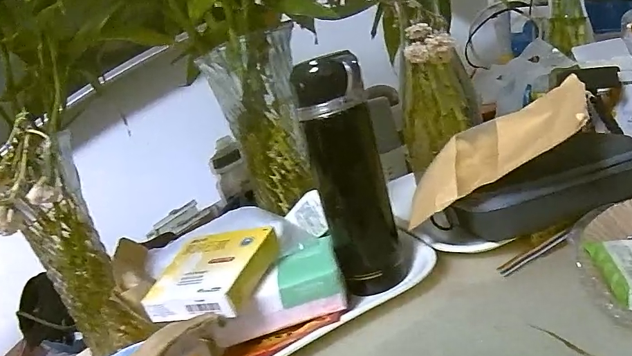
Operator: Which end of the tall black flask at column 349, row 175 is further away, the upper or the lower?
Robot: lower
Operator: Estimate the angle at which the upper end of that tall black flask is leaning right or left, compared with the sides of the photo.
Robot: left by 14°
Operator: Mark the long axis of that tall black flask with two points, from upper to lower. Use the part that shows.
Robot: column 321, row 56 and column 383, row 295
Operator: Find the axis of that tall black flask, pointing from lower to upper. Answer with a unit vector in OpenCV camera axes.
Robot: x=-0.30, y=-0.92, z=-0.24
